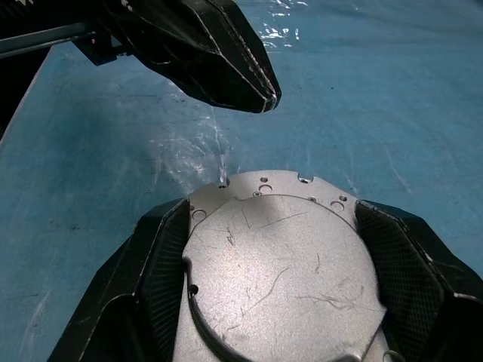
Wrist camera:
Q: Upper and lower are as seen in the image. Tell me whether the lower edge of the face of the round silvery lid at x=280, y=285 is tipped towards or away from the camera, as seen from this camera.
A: towards
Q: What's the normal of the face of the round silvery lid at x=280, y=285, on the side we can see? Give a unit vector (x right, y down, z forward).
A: (0.01, -0.71, -0.70)
